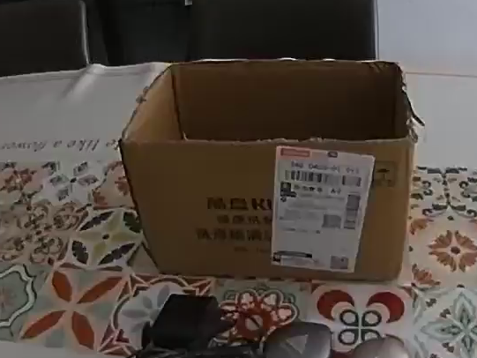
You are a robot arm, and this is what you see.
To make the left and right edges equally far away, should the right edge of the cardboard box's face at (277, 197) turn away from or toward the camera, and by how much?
Turn it away from the camera by 9 degrees
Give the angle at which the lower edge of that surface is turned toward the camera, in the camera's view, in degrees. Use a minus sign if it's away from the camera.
-39
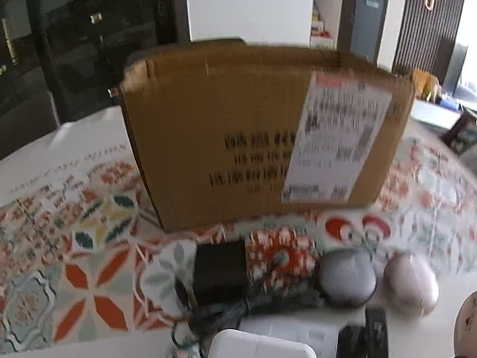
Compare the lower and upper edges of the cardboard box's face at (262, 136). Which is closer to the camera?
The upper edge
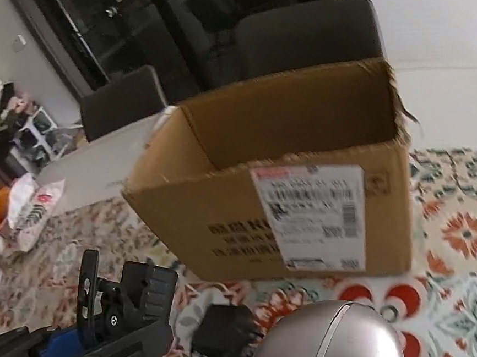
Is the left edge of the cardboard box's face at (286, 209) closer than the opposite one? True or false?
False
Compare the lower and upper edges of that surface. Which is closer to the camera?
The upper edge
